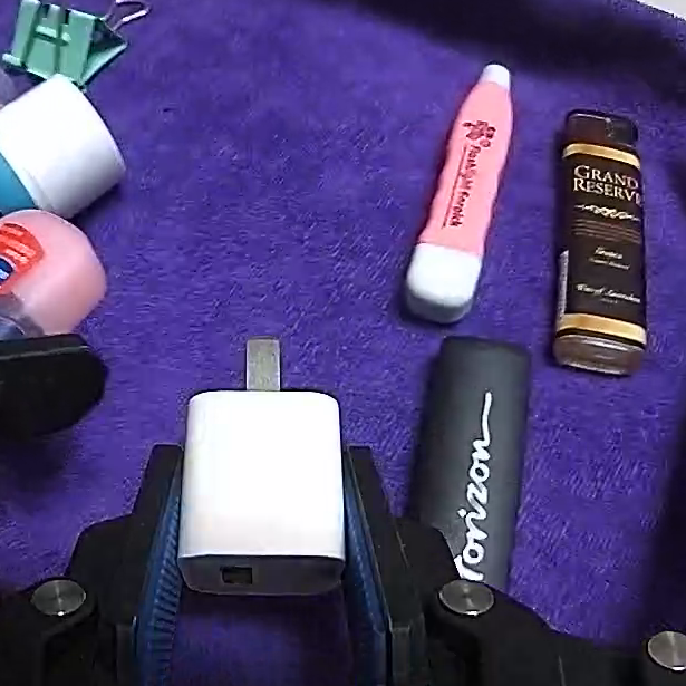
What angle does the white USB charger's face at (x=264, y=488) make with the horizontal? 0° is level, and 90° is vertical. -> 6 degrees.
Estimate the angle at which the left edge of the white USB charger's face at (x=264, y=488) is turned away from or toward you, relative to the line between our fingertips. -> Away by 2 degrees.
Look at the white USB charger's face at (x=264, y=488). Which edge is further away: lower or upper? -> Upper.
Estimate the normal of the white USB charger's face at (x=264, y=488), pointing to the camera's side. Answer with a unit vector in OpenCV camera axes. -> (0.07, -0.55, -0.83)
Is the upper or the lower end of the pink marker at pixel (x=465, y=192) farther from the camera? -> Upper.
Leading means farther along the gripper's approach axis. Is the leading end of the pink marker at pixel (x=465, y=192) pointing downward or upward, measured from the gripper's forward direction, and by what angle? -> Up by 45 degrees.
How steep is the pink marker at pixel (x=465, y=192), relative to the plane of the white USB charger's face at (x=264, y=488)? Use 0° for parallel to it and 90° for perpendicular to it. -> 6 degrees.
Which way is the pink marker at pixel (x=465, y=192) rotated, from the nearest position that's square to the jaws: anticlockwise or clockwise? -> Clockwise.
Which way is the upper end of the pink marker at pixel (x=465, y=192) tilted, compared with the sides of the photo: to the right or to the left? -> Right.
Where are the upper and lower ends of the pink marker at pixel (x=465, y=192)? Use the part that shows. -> (x=498, y=64) and (x=428, y=320)
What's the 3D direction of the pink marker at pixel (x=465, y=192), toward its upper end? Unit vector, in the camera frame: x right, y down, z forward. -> (0.32, -0.83, 0.45)
